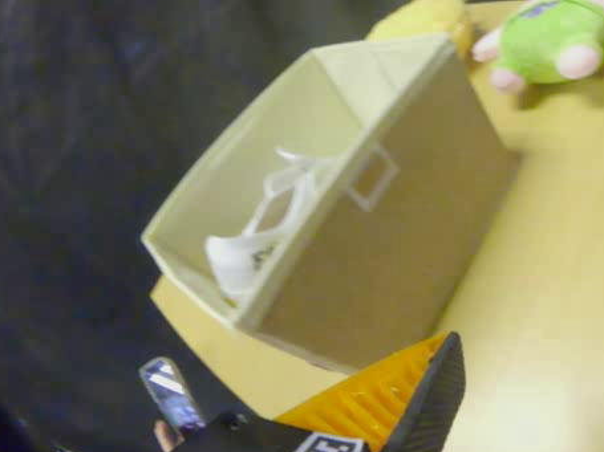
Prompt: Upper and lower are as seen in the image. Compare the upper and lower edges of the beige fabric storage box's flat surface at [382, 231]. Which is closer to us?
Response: Upper.

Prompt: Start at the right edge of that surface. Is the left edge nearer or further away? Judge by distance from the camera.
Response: Nearer.

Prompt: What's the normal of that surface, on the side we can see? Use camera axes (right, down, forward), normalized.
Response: (0.57, 0.19, -0.80)

